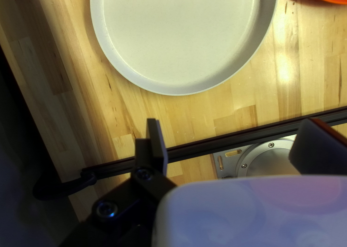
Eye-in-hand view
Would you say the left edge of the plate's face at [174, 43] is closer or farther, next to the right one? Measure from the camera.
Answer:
Closer.
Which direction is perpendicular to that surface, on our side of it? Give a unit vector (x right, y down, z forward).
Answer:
[0.15, 0.32, -0.93]
